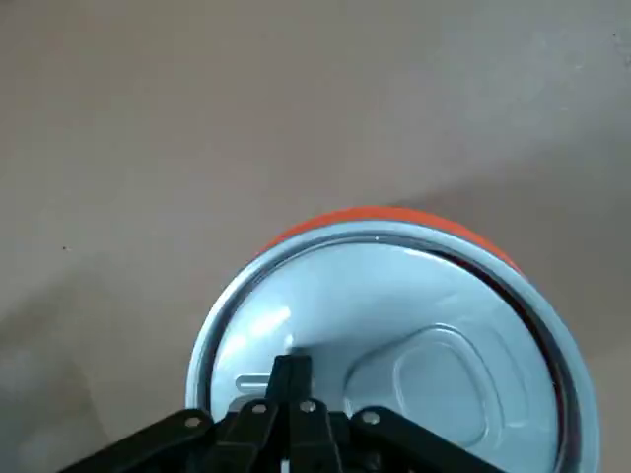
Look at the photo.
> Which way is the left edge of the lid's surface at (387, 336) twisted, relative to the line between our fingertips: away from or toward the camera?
away
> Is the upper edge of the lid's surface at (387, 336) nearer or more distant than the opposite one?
nearer
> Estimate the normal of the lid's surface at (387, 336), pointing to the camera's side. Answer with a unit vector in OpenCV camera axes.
x=-0.19, y=0.08, z=-0.98
